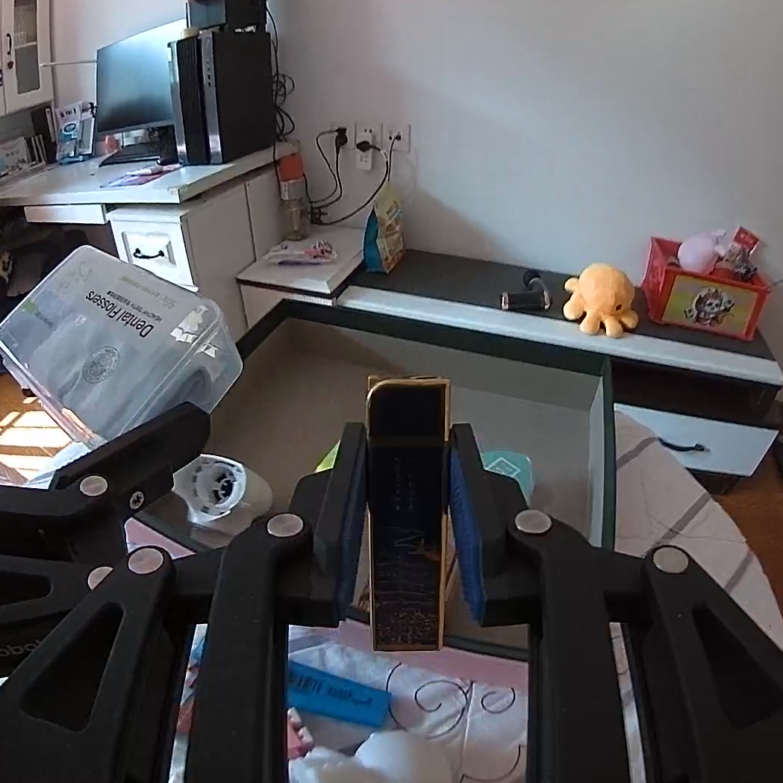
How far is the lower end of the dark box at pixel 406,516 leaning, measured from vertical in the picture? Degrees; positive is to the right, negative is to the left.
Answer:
-3
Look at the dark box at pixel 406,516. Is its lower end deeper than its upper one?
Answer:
Yes.
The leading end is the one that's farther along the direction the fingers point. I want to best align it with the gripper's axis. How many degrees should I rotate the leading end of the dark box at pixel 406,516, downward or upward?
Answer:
Turn it 74° down.
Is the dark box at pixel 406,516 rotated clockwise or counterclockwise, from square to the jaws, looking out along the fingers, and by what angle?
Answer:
2° CW.
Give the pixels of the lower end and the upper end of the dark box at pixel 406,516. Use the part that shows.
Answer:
400,652 and 412,377
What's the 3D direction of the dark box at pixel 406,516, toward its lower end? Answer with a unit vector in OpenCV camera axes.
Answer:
x=-0.04, y=0.99, z=0.12
